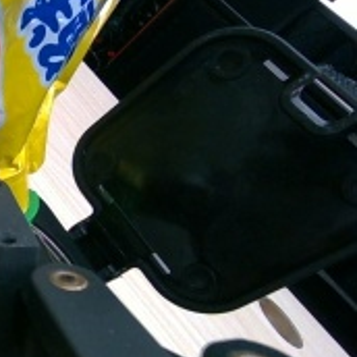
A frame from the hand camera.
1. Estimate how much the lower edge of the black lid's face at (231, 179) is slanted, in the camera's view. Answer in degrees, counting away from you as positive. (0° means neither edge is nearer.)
1
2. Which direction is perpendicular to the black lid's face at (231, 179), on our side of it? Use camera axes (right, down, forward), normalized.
(-0.15, 0.02, -0.99)
